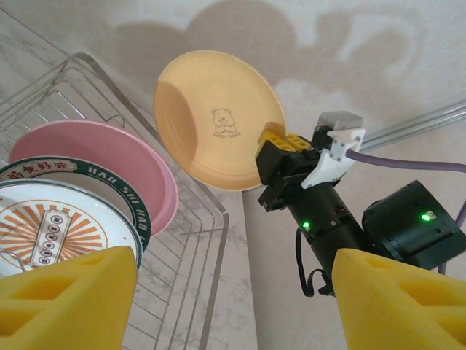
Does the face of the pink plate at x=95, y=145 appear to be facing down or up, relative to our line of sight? down
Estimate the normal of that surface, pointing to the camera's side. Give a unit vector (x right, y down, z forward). [0.10, 0.52, -0.85]
